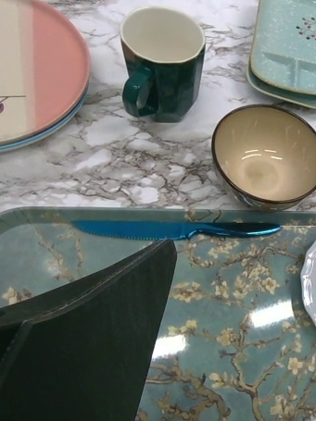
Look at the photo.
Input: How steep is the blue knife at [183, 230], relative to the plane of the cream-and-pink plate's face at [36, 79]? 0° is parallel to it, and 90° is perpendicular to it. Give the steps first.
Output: Ends: right [280, 230]; left [71, 229]
Axis, left to right (right, down, forward): (1.00, 0.02, -0.05)
Other normal: (-0.07, -0.33, -0.94)
Result: 1°.
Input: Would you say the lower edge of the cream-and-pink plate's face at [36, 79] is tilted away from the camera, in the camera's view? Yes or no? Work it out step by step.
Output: Normal (right, down, forward): (-0.07, -0.33, -0.94)
Result: No.
